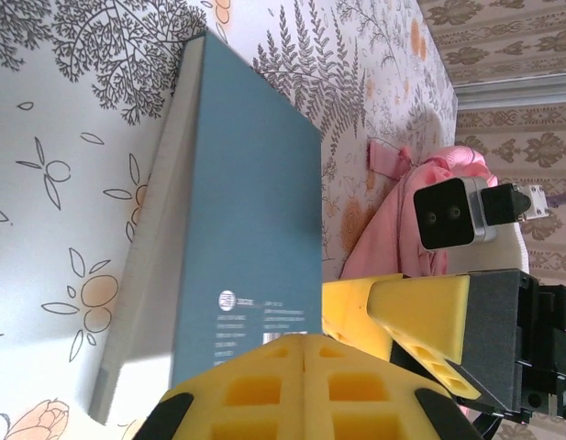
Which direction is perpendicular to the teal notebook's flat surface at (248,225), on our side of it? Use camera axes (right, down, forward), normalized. x=0.82, y=-0.11, z=-0.57
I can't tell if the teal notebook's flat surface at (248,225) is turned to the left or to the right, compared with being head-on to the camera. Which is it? right
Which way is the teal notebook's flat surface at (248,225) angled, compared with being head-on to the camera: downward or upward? up
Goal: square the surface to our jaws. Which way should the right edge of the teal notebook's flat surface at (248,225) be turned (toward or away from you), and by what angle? turn it 58° toward me
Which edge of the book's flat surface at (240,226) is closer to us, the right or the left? left
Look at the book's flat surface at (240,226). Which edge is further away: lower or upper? upper
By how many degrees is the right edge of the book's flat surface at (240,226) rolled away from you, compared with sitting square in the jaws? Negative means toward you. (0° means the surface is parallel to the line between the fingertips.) 58
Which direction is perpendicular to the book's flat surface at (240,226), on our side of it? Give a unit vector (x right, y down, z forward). x=0.82, y=-0.11, z=-0.57
